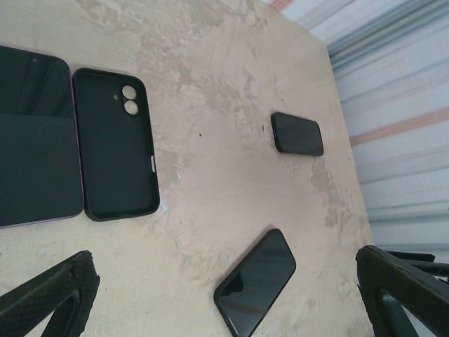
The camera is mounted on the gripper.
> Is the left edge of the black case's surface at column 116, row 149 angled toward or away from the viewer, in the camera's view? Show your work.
Normal (right, down, forward): (0.68, -0.23, -0.70)
Result: Toward the viewer.
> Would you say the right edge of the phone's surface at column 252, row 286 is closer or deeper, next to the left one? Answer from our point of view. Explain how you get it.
Normal (right, down, forward): (0.67, -0.23, -0.71)
Result: Deeper.
